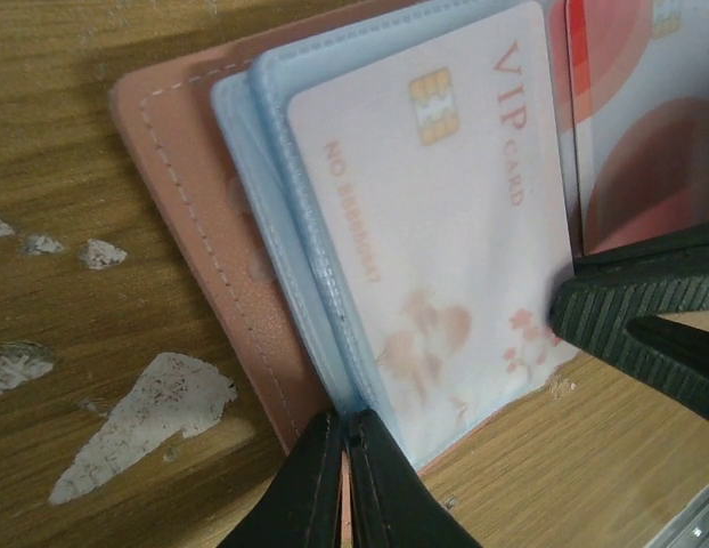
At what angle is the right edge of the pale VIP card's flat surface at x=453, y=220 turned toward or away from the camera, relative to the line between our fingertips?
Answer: 28 deg away from the camera
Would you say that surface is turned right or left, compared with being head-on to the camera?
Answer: Right
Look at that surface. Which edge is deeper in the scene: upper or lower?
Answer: The lower edge
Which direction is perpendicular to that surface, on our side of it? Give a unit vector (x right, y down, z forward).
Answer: x=0.49, y=0.25, z=-0.83
